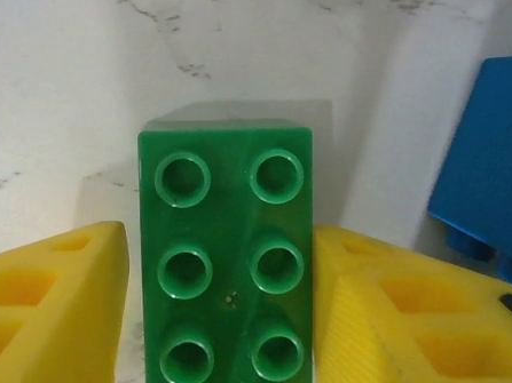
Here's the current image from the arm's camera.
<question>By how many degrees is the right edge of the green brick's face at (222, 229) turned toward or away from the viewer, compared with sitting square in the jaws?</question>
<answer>3 degrees away.</answer>
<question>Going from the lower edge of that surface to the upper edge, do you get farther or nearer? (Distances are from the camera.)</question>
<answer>Nearer.</answer>
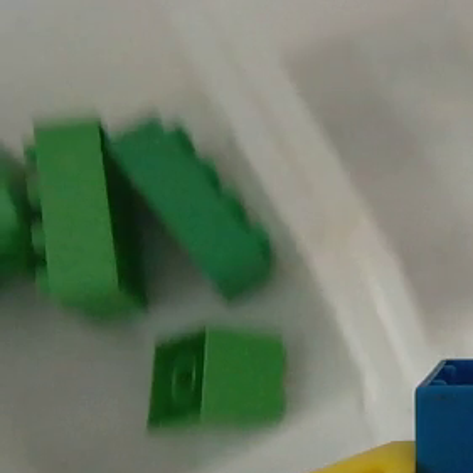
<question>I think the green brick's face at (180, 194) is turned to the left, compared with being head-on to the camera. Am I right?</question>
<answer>Yes.</answer>
